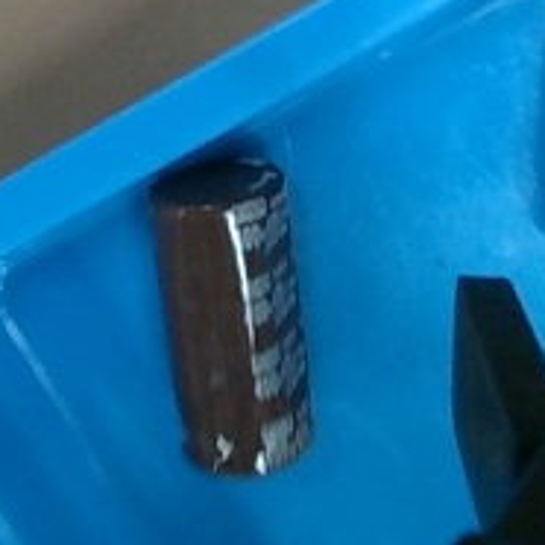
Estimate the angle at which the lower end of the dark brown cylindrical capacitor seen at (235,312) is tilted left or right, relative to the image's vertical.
6° right

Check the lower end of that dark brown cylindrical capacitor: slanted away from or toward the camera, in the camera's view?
away from the camera

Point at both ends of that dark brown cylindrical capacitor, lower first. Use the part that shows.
(252,475) and (219,161)

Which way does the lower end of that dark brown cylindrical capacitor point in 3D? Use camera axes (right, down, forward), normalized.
x=0.09, y=0.88, z=0.47

